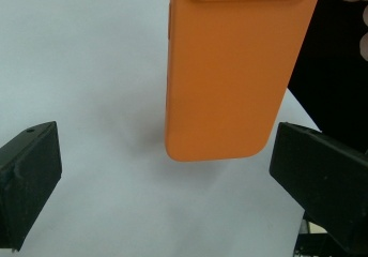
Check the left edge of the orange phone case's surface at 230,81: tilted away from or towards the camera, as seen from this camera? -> Towards the camera.
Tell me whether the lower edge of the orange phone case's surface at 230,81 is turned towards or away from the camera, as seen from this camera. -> Away from the camera.
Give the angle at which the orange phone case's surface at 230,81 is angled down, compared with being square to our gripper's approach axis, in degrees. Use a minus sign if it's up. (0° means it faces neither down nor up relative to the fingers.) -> 15
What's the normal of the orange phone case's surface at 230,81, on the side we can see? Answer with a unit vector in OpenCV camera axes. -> x=0.24, y=0.54, z=-0.81
